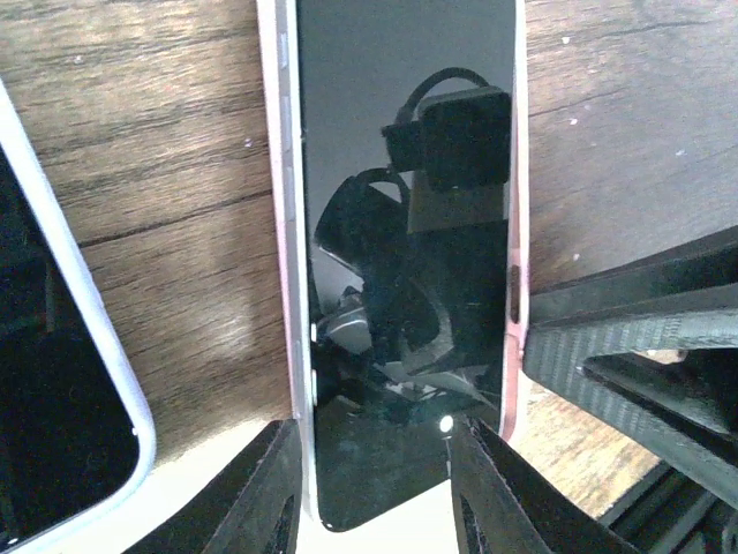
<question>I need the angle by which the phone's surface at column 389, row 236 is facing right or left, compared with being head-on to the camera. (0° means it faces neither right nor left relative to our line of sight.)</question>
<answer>30 degrees right</answer>
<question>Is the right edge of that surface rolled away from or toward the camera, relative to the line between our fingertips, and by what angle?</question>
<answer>29 degrees away from the camera</answer>
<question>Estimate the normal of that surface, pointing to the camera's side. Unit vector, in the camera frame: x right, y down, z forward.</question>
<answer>x=0.47, y=0.13, z=-0.87</answer>
